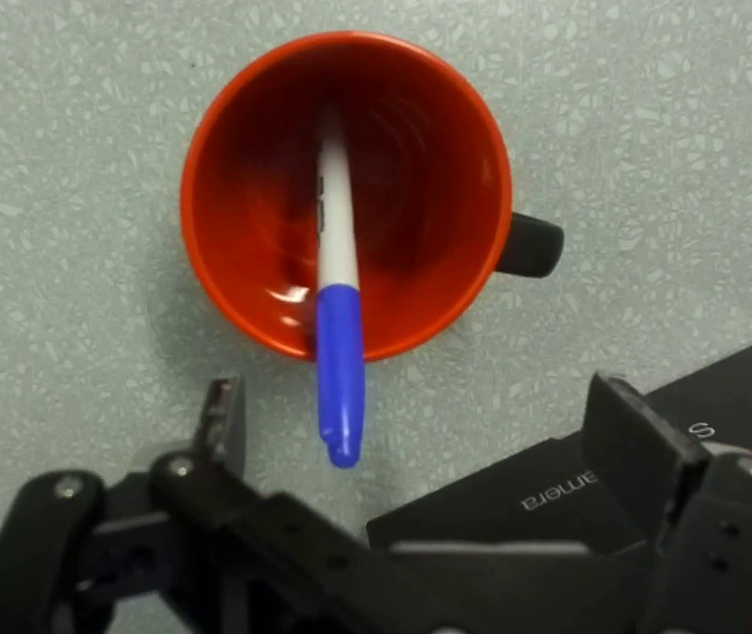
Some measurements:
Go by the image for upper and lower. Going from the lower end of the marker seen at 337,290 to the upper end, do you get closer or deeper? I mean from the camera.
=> Deeper.
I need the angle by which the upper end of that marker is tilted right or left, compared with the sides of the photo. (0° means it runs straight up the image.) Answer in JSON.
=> {"direction": "left", "degrees": 1}
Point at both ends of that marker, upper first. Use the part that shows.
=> 333,108 and 342,468
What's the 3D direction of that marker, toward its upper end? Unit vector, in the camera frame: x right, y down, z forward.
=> (-0.05, -0.82, 0.57)
